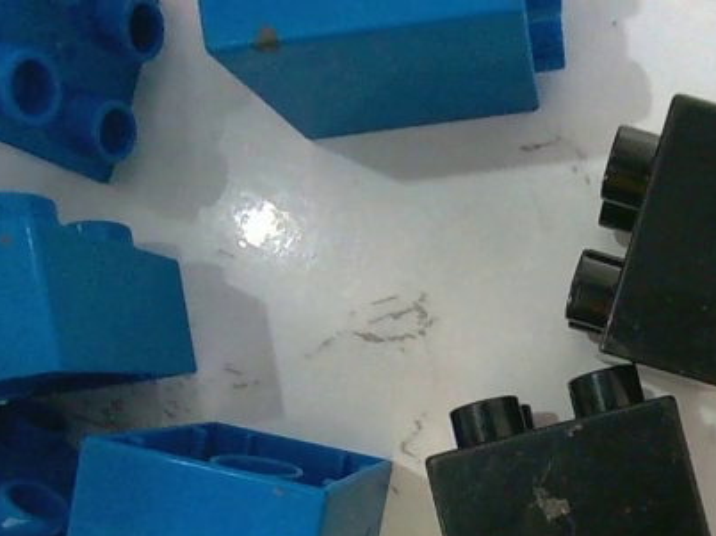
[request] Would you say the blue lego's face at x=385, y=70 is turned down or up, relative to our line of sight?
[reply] down
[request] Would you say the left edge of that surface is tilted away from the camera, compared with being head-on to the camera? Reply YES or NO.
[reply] NO
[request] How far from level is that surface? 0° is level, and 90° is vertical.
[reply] 90°
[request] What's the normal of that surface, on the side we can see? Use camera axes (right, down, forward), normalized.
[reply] x=0.10, y=0.98, z=-0.19
